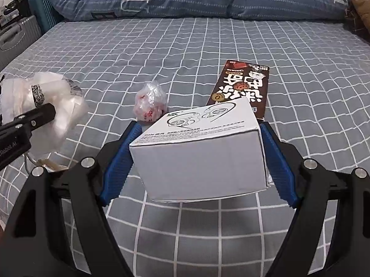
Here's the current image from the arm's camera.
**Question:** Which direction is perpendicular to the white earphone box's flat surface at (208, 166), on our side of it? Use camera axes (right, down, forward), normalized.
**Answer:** (-0.24, 0.14, -0.96)

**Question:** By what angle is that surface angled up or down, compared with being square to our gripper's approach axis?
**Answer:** 25° up

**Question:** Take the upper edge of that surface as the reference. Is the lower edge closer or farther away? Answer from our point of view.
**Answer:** Farther away

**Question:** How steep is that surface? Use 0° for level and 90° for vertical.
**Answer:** 45°

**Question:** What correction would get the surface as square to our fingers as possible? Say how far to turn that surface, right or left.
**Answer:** Turn it 10° right

